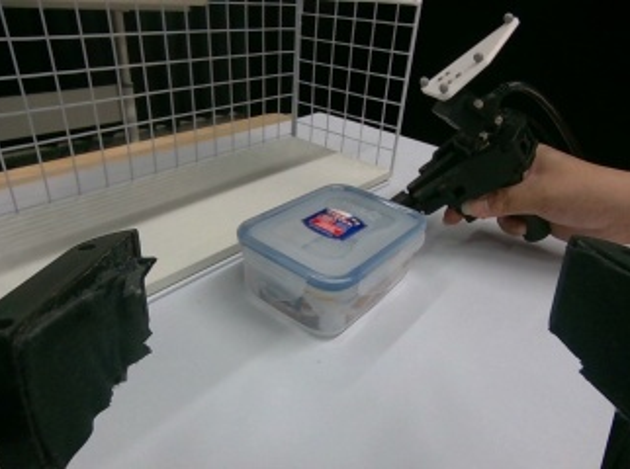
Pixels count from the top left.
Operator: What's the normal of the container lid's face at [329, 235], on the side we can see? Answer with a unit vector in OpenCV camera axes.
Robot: [0.09, -0.85, -0.52]
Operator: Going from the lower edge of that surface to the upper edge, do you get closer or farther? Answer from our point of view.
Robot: Farther.
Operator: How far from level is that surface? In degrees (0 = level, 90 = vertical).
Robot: 1 deg.
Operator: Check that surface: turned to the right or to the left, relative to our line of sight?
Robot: Right.
